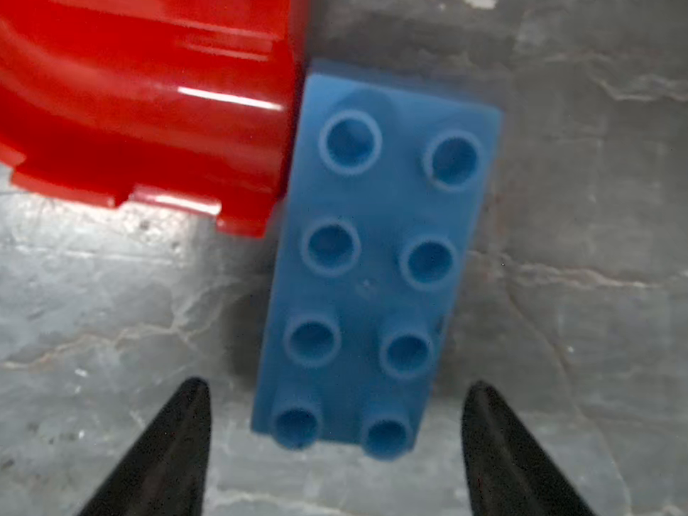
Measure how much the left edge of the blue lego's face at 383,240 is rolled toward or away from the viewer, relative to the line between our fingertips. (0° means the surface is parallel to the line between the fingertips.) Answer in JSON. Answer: {"direction": "toward", "degrees": 1}
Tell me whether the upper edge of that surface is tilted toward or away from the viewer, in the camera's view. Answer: Toward.
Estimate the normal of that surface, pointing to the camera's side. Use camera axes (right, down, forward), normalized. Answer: (0.00, 0.49, -0.87)
